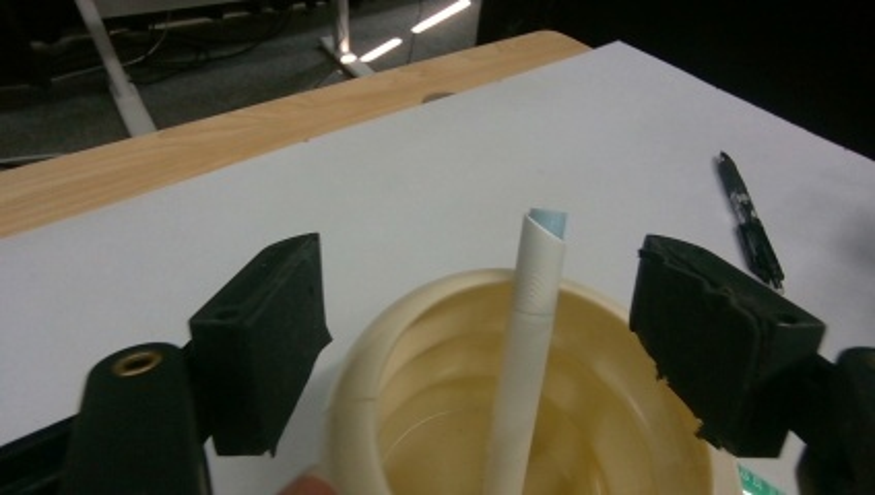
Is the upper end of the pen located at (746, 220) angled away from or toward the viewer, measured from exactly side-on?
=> Away.
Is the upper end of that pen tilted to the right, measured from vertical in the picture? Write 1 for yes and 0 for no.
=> 0
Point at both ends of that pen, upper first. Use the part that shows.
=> (720, 152) and (774, 291)
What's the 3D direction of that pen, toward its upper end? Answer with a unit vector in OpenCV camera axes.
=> x=0.21, y=-0.71, z=0.68
